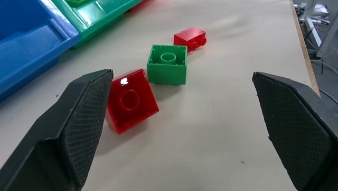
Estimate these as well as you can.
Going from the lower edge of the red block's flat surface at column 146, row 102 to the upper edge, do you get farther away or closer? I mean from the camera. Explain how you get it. Normal (right, down, forward): [0.40, 0.16, -0.90]
Result: Closer
